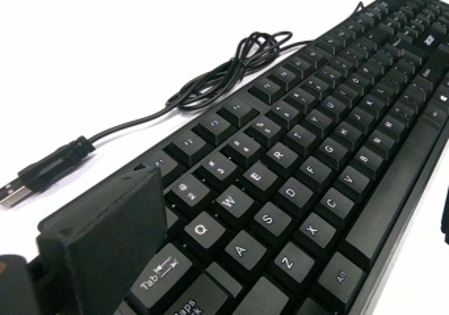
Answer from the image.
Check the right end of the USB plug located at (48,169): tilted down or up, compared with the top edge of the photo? Up.
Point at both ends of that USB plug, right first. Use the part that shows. (89,141) and (0,202)
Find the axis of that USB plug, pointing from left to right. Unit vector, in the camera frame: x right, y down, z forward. (0.67, -0.65, 0.36)
